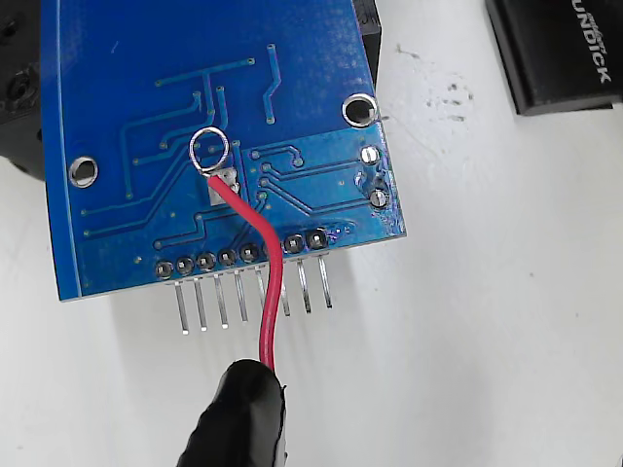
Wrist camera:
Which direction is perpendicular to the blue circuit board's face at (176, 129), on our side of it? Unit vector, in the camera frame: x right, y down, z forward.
x=-0.04, y=-0.10, z=-0.99
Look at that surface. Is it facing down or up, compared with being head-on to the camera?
Up.
